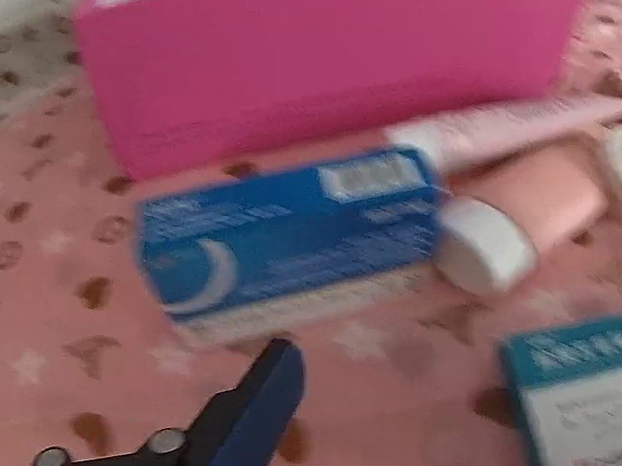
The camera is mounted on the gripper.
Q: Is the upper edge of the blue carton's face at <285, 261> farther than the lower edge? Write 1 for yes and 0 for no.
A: 0
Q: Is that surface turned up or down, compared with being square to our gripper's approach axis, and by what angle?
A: 32° down
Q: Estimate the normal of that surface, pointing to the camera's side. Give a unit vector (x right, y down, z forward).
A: (0.19, 0.70, -0.69)
